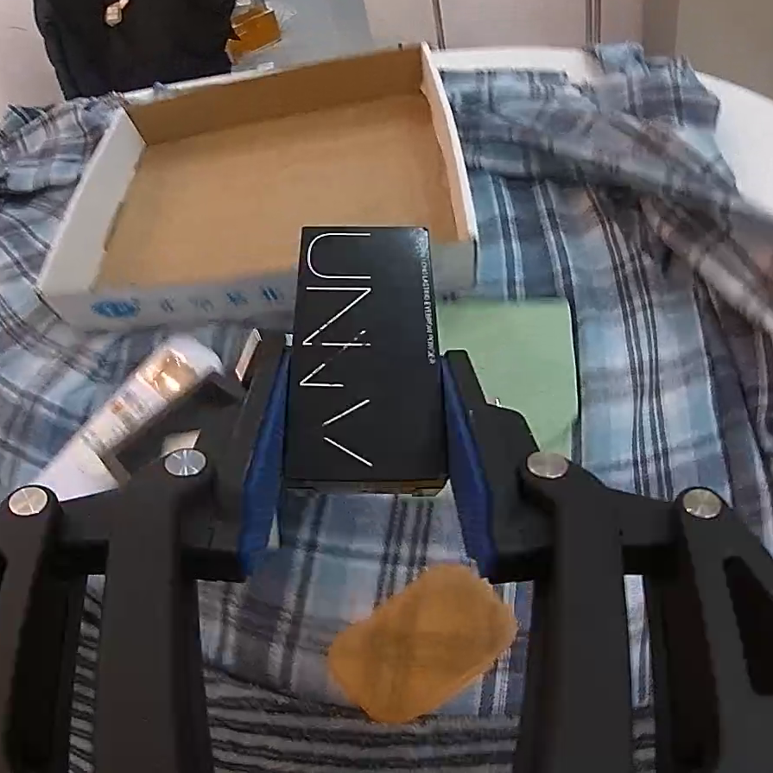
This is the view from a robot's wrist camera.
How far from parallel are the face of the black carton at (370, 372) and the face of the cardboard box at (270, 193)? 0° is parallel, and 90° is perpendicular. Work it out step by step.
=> Normal (right, down, forward): x=0.04, y=-0.37, z=-0.93
Other normal: x=-0.13, y=-0.42, z=-0.90
Result: 10°
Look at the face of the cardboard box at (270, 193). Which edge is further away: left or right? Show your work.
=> Normal (right, down, forward): x=-0.13, y=-0.42, z=-0.90
Result: Left
